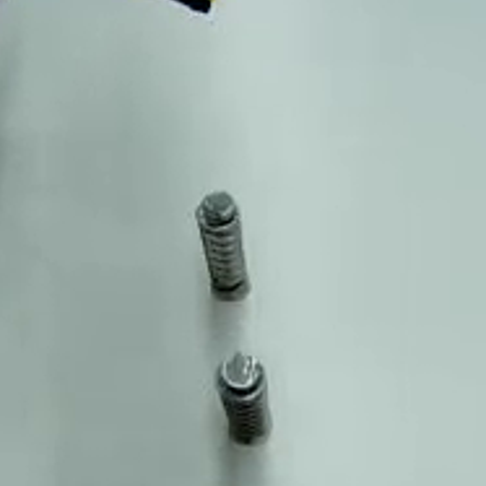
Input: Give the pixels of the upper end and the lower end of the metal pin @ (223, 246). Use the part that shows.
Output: (214, 193) and (232, 300)
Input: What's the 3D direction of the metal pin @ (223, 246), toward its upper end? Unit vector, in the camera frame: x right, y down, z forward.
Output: [-0.07, -0.59, -0.81]
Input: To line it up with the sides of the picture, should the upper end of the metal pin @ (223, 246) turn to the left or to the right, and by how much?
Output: Turn it to the right by 10°.
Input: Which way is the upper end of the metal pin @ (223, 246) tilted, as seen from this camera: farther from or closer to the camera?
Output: Closer to the camera.
